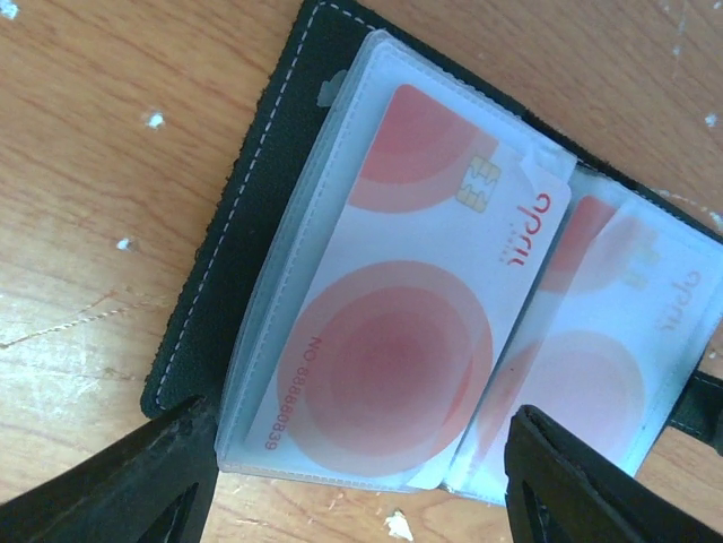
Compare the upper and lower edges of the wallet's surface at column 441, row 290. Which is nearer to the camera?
The upper edge.
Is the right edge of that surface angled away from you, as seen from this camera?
Yes.
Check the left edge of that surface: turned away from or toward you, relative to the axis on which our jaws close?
Toward me.
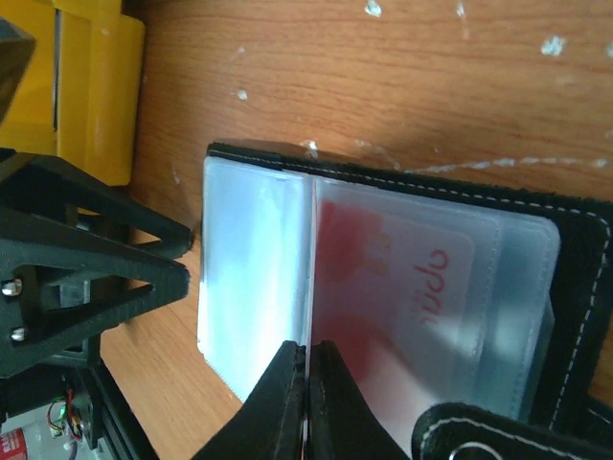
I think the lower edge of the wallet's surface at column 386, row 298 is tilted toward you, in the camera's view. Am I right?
No.
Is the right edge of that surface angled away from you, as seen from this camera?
No.
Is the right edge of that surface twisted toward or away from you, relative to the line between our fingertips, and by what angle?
44 degrees toward me.
